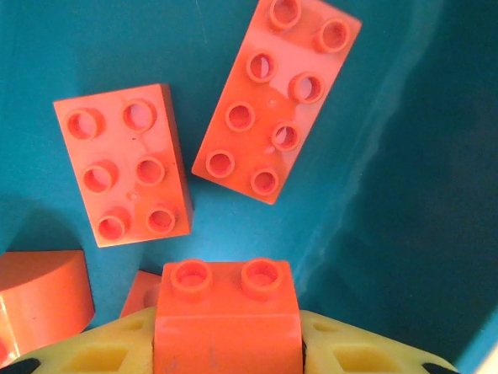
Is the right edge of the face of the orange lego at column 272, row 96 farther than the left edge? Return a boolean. true
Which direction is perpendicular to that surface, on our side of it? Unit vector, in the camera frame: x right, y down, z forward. [0.10, 0.27, -0.96]
